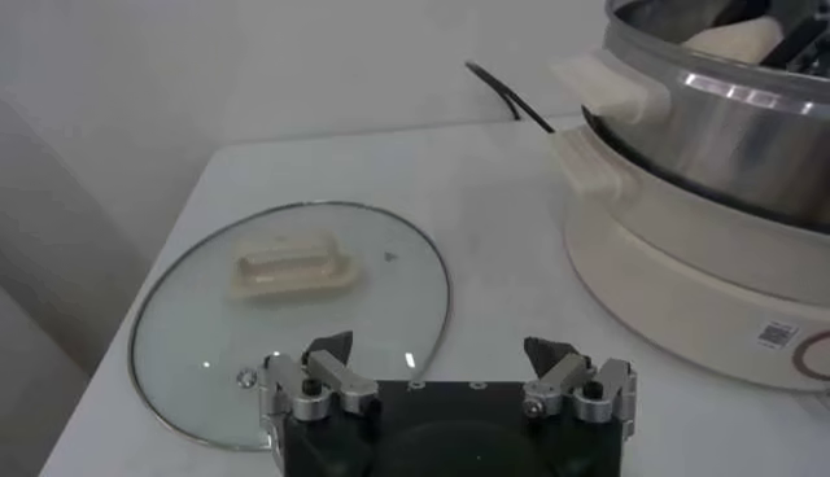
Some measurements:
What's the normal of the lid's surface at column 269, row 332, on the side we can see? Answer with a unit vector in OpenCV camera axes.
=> (0.00, -0.75, -0.66)
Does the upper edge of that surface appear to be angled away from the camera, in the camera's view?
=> Yes.
